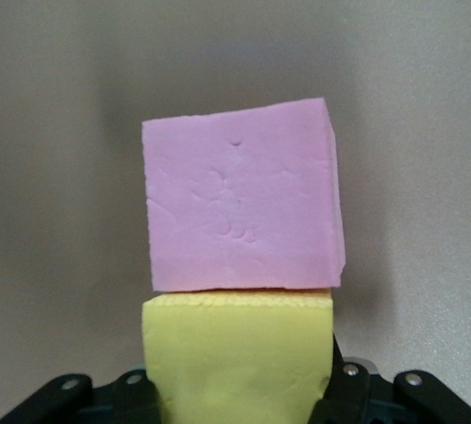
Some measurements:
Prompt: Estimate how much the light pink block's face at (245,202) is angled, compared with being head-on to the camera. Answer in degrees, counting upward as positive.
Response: 3

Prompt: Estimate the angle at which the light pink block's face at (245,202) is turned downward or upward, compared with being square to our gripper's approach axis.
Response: Upward by 8°

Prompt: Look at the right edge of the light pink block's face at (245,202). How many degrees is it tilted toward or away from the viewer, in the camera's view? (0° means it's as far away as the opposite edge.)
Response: Toward the viewer by 17°

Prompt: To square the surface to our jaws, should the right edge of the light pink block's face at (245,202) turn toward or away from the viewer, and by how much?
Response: Turn it away from the viewer by 10°

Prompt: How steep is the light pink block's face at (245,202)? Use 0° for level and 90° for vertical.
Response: 1°

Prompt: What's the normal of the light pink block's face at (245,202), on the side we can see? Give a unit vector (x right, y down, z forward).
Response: [-0.31, -0.02, -0.95]

